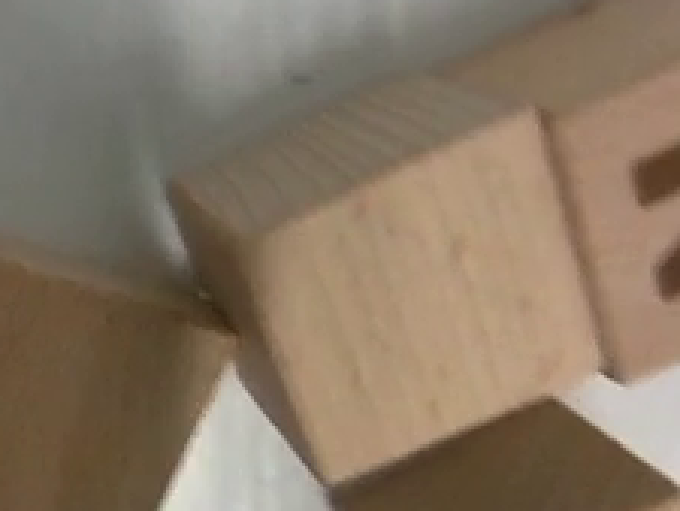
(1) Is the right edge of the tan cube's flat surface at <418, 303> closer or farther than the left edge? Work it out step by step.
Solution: Normal (right, down, forward): (0.32, 0.27, -0.91)
Result: Farther.
